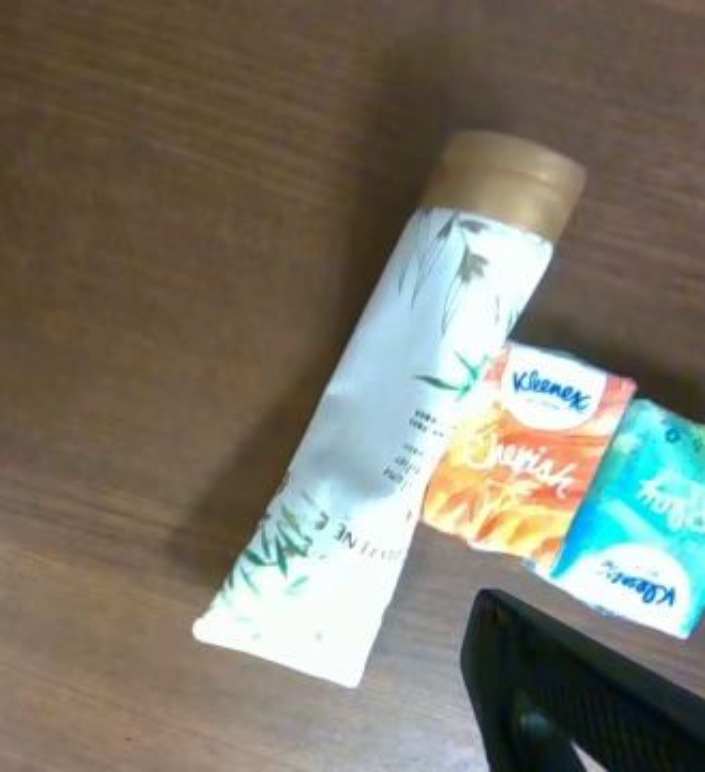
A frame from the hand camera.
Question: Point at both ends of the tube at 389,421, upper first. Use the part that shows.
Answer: 523,140 and 263,679

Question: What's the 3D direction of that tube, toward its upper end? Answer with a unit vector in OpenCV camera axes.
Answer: x=0.41, y=-0.91, z=-0.06

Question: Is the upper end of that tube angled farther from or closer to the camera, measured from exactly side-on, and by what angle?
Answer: Closer to the camera by 6°.

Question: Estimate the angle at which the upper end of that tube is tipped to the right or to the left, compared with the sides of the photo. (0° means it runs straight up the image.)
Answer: To the right by 26°.

